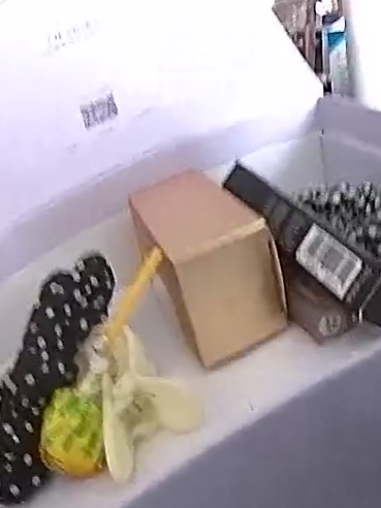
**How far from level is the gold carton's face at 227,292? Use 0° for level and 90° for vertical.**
87 degrees

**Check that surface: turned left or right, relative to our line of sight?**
right

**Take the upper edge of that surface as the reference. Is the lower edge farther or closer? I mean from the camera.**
farther

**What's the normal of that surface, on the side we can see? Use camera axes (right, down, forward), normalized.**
[0.20, 0.30, -0.93]

